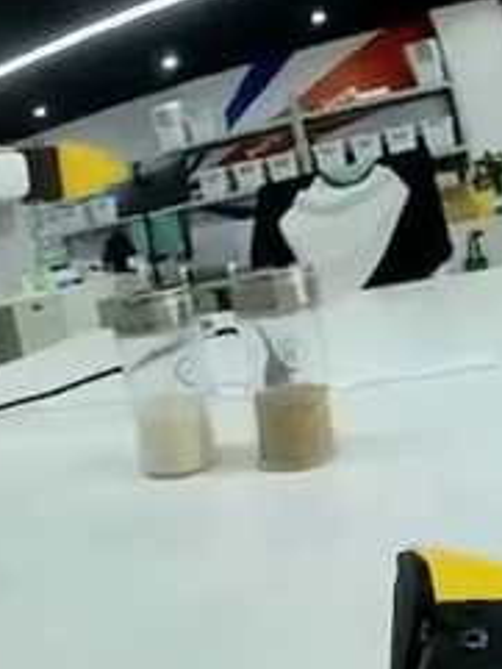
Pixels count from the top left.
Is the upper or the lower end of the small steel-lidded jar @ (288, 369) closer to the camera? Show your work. Ends: lower (299, 469); upper (273, 268)
Axis, upper to lower (right, down, forward): (0.15, 0.97, 0.16)
Result: The upper end
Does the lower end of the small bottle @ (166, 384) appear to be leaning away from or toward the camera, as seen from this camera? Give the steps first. Ends: lower (181, 476); upper (150, 291)
Axis, upper to lower (right, down, forward): (0.16, 0.97, 0.17)
Result: Away from the camera
